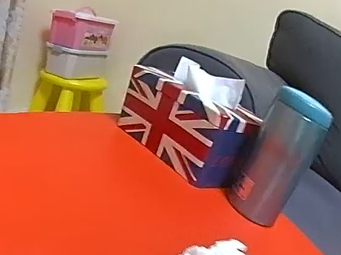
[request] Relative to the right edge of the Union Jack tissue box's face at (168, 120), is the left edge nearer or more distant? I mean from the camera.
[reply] More distant.
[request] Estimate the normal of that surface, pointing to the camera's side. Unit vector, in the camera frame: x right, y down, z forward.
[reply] [-0.71, -0.04, -0.71]
